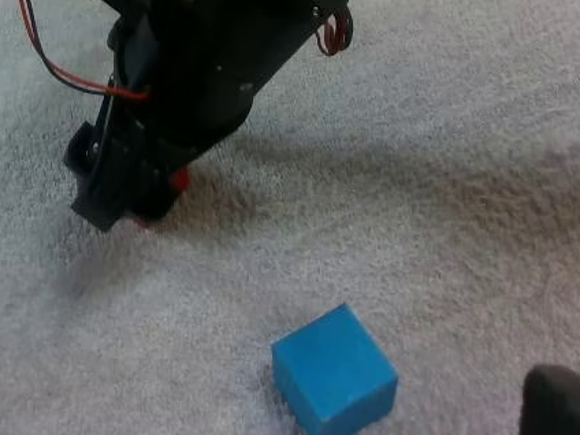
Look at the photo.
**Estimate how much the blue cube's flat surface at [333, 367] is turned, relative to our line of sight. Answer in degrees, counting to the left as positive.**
1

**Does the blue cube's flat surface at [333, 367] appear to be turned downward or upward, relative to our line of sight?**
Upward

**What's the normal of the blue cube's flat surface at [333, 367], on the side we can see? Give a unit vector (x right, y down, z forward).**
x=-0.07, y=-0.48, z=-0.88

